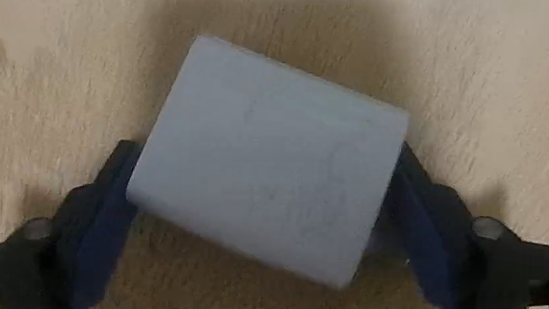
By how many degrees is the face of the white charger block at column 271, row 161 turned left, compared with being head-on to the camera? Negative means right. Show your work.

Normal (right, down, forward): x=0.05, y=-0.09, z=-0.99
Result: -3

